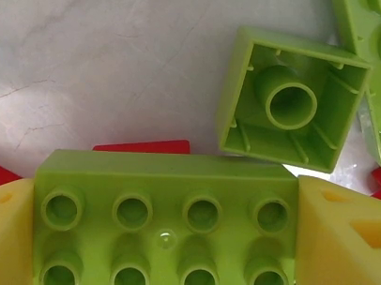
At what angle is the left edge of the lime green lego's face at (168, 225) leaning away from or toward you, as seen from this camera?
2° toward me.
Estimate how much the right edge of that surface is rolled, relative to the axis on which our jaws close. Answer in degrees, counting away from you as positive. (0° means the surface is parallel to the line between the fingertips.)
1
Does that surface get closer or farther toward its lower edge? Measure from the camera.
Farther.
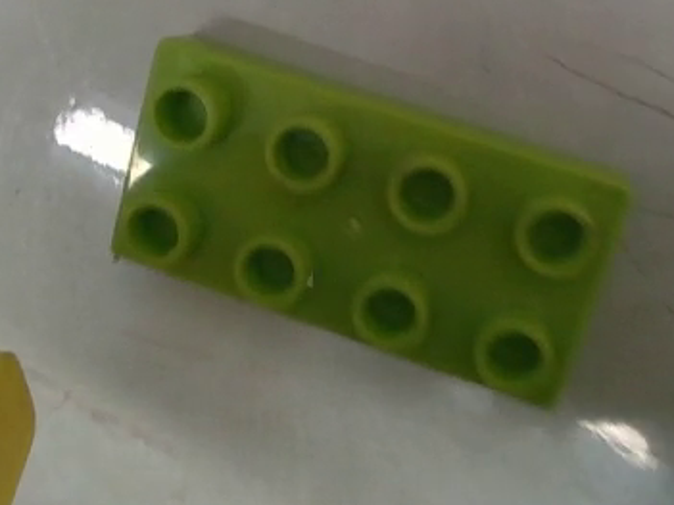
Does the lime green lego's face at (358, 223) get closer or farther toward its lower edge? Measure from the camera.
Farther.
